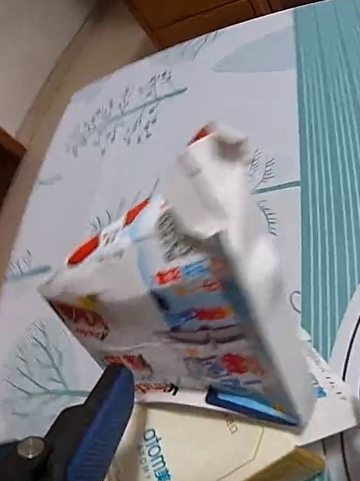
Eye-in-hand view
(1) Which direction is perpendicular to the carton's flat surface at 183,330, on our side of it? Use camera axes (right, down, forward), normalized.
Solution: (-0.39, 0.48, -0.79)
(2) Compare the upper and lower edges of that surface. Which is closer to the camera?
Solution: the upper edge
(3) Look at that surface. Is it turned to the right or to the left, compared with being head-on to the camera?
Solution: to the left
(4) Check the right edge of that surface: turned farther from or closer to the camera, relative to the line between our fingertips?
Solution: closer to the camera
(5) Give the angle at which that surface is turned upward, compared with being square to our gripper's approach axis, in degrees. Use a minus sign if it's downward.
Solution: -19
